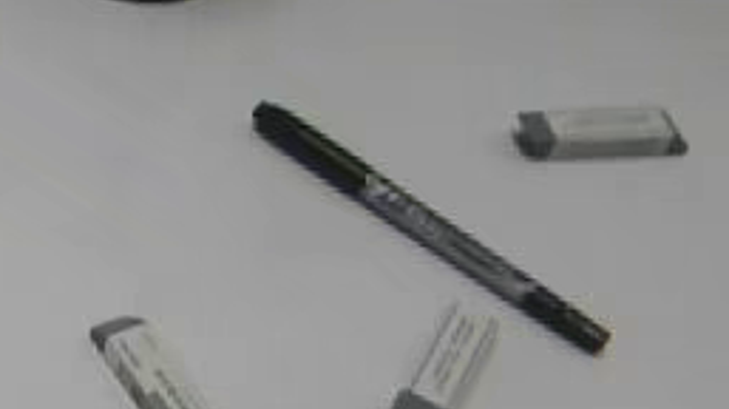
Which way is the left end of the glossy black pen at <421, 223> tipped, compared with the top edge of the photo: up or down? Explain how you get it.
Ends: left <254, 108>; right <603, 347>
Result: up
